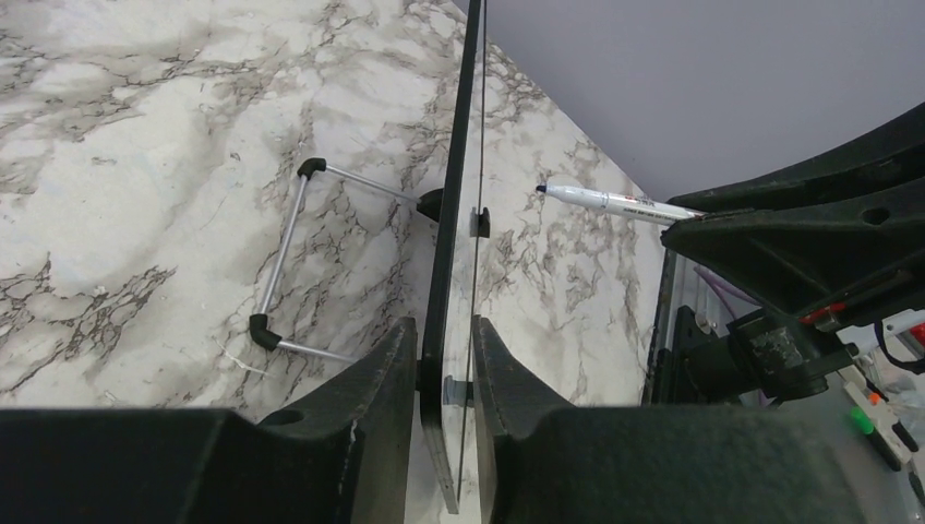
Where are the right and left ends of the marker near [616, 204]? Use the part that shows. [701, 221] and [536, 188]
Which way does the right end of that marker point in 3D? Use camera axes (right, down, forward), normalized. x=0.98, y=0.18, z=0.04
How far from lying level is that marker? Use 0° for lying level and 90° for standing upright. 25 degrees.
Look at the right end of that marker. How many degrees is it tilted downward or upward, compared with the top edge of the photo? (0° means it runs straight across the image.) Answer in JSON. {"direction": "down", "degrees": 11}
